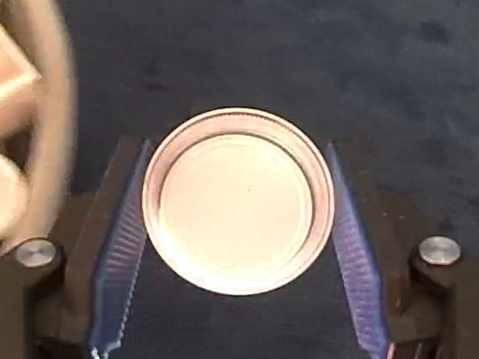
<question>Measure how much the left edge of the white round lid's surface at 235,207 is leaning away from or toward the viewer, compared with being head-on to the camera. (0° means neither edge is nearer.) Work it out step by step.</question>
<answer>Normal (right, down, forward): (0.01, -0.09, -1.00)
Result: 0°</answer>
